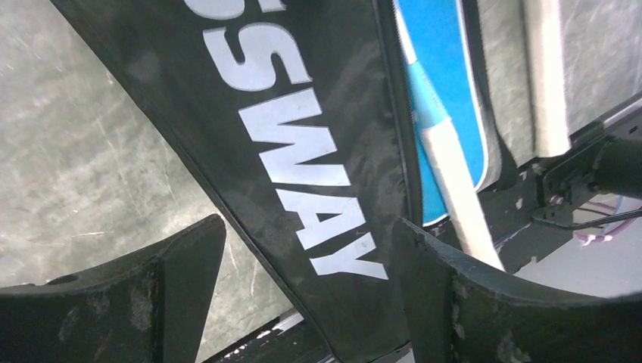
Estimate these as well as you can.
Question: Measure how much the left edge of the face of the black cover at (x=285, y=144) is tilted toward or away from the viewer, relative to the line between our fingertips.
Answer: 13° toward the viewer

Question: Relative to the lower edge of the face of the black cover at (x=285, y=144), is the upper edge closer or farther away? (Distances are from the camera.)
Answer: Closer

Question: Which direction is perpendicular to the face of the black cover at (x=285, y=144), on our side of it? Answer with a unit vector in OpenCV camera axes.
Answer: (0.22, 0.29, -0.93)

